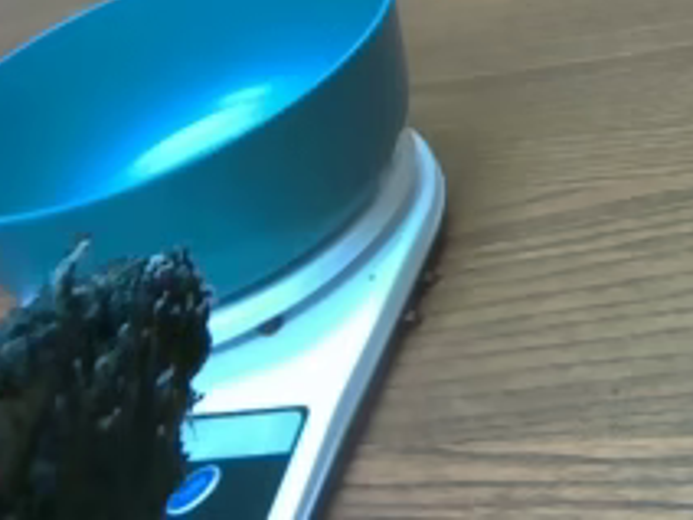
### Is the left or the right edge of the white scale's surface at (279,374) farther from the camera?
left

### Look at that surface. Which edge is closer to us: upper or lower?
lower

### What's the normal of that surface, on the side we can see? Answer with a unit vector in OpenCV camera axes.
[-0.36, -0.69, -0.62]

